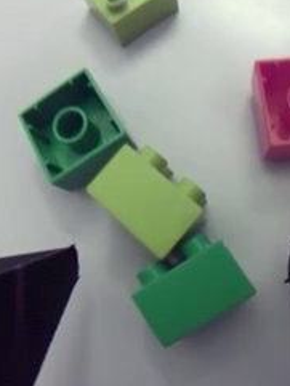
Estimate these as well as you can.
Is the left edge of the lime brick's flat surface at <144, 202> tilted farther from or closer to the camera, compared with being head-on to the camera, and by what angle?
10 deg farther
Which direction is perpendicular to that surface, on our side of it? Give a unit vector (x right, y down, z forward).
(-0.17, -0.14, -0.98)
